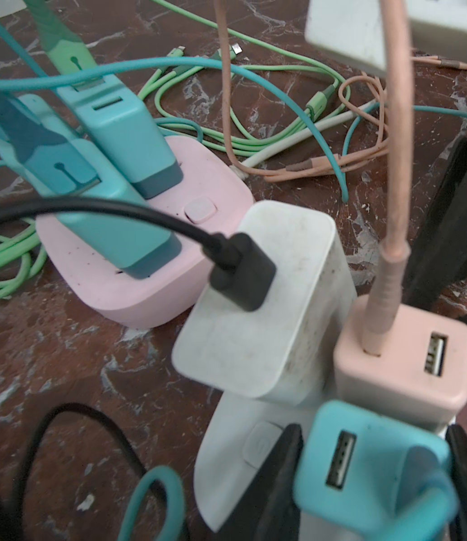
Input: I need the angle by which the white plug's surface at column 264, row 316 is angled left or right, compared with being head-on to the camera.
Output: 19 deg left
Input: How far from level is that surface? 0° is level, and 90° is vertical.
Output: 4 deg
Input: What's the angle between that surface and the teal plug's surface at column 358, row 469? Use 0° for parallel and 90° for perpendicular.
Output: 1 deg
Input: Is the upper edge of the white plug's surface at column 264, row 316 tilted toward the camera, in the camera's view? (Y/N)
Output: N
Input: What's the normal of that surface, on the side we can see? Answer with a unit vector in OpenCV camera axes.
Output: [-0.38, -0.43, -0.82]
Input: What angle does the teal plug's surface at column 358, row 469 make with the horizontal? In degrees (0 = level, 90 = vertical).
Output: 4 deg
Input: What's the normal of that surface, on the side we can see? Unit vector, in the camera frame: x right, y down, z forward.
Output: [-0.38, -0.45, -0.81]
